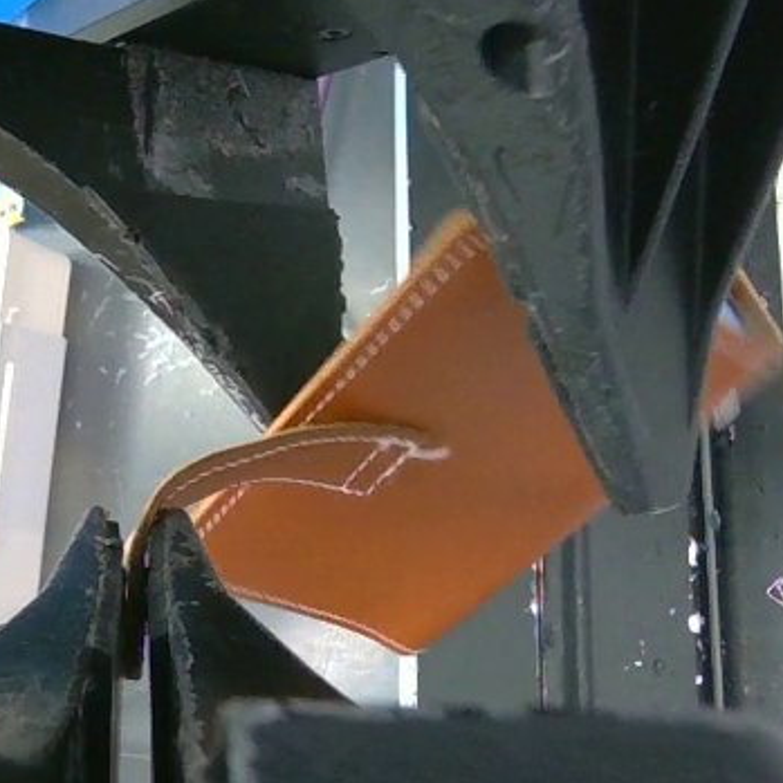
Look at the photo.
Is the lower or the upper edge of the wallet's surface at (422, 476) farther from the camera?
Lower
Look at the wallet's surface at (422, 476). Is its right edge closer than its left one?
No
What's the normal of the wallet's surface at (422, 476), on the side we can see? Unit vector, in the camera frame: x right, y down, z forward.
(0.38, 0.54, -0.75)
